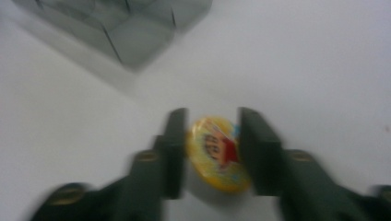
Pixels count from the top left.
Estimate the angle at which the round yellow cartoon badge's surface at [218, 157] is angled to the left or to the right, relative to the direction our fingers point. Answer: 0 deg
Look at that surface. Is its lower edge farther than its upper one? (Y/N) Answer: N
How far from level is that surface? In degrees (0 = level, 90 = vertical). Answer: 8 deg
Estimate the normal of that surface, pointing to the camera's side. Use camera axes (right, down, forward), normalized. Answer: x=0.01, y=-0.46, z=-0.89
